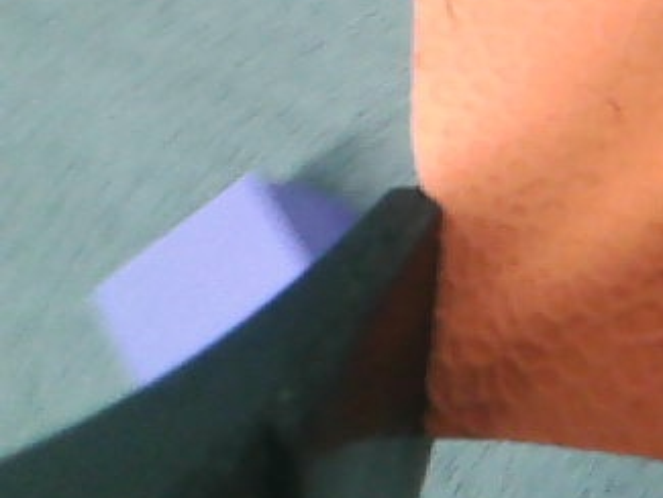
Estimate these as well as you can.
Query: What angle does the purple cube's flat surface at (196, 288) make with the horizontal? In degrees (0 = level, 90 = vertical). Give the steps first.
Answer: Normal (right, down, forward): [-0.50, -0.14, -0.85]
Up: [-0.49, -0.14, -0.86]
Result: 1 degree
